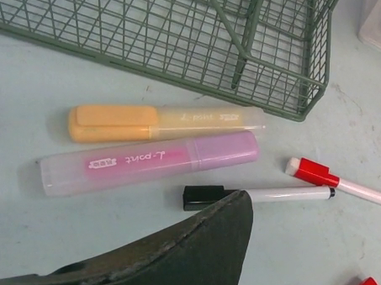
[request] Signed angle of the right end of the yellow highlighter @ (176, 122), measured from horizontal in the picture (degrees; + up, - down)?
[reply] 2
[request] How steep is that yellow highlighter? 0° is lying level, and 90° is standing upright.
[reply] 2 deg
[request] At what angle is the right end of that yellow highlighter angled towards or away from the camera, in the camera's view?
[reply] 11 deg away from the camera
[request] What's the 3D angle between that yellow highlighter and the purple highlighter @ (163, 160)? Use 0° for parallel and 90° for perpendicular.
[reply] 6 deg
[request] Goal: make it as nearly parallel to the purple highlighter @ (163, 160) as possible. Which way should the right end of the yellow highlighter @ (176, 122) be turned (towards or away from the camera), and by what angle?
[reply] turn it 3 deg towards the camera
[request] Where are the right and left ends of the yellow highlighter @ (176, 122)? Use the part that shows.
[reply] (265, 119) and (68, 126)
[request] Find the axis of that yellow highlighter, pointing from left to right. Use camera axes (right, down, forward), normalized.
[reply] [0.97, -0.08, 0.22]
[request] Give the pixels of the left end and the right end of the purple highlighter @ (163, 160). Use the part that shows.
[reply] (42, 180) and (257, 144)
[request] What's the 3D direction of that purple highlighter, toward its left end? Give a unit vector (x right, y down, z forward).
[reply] [-0.97, 0.17, -0.16]
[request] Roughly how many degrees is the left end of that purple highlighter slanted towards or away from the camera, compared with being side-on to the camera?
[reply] 6 deg towards the camera
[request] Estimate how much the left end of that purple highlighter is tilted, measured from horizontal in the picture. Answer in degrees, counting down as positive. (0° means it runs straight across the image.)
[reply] 10
